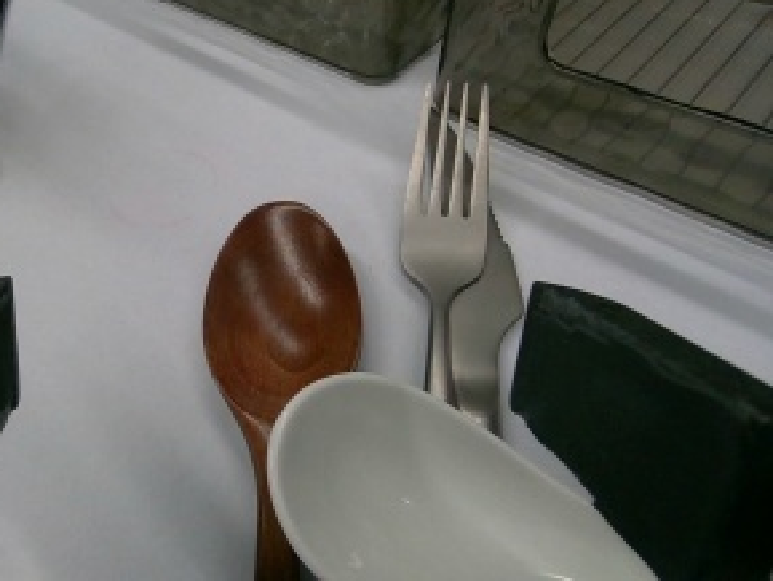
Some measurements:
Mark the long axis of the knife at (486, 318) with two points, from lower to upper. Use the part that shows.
(463, 423) and (508, 211)
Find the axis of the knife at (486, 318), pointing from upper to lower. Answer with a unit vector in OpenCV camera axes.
[-0.25, 0.73, -0.63]
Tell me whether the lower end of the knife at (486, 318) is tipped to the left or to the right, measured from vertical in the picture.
Left.
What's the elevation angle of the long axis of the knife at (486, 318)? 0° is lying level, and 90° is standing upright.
2°.
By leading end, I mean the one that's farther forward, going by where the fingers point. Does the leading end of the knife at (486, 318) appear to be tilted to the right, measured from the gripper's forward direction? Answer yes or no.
Yes.
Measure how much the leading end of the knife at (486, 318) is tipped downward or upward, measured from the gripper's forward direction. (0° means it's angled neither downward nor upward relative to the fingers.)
Up by 35°.
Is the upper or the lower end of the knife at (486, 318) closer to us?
Lower.
